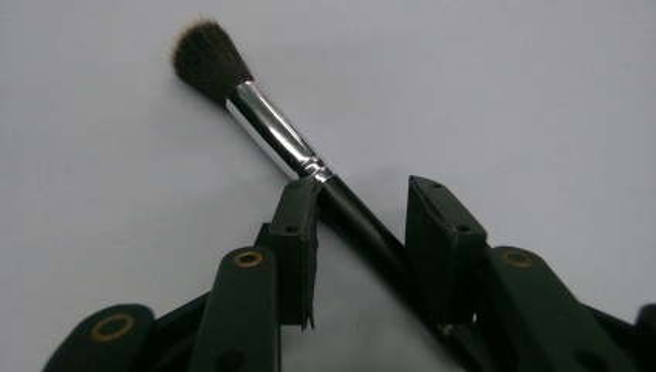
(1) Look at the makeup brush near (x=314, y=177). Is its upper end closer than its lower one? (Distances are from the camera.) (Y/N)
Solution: N
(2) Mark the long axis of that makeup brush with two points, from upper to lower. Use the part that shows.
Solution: (x=184, y=31) and (x=438, y=315)
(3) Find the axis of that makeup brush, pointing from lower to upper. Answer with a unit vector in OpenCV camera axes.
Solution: x=-0.66, y=-0.73, z=0.17
